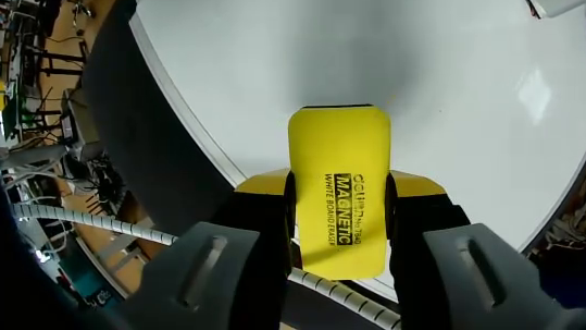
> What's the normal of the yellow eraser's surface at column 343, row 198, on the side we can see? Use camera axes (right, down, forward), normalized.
[-0.20, 0.26, -0.94]
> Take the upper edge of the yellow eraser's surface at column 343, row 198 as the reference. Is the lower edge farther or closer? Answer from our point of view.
farther
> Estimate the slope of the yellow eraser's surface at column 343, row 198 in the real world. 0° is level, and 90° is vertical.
5 degrees
